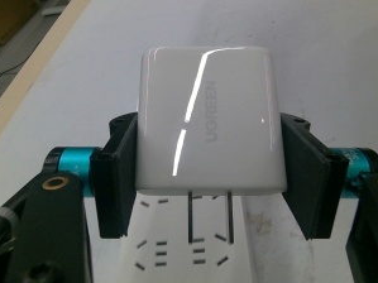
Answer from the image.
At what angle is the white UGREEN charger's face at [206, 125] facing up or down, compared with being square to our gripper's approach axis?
33° up

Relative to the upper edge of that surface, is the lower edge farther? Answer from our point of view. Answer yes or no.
no

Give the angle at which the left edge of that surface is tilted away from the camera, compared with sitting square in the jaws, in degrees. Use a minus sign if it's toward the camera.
4

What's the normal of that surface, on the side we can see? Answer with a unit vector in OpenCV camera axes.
(-0.04, -0.23, -0.97)

